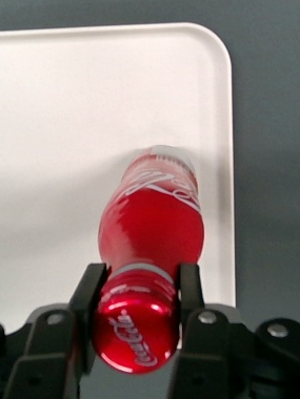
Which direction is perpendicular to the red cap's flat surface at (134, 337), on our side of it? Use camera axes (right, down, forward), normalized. (-0.02, 0.29, -0.96)
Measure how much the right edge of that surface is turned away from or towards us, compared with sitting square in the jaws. Away from us by 1°
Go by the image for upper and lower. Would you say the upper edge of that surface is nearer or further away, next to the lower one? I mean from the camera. Nearer
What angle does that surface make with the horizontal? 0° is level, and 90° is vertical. 2°
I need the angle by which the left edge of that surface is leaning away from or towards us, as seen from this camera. Away from us by 4°
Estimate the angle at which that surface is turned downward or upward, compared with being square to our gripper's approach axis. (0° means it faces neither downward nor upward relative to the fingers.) Downward by 2°
